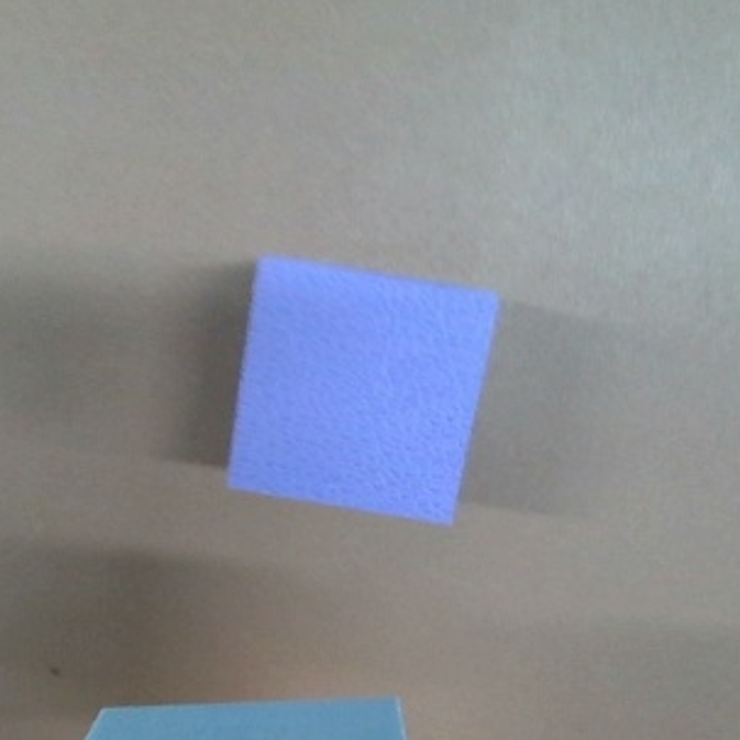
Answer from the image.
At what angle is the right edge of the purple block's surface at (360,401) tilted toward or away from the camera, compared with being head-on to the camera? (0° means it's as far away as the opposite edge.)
Toward by 1 deg
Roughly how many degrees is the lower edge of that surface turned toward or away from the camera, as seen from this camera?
Away by 7 deg
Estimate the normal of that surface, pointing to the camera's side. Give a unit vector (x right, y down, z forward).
x=0.00, y=0.09, z=-1.00
